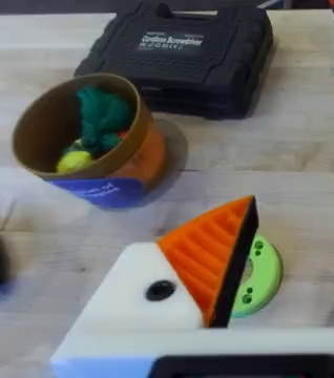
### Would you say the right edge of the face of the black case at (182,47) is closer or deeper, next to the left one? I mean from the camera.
Closer

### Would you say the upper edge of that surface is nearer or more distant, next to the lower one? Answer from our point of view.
More distant

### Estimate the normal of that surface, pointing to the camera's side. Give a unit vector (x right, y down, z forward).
(-0.40, -0.48, -0.78)

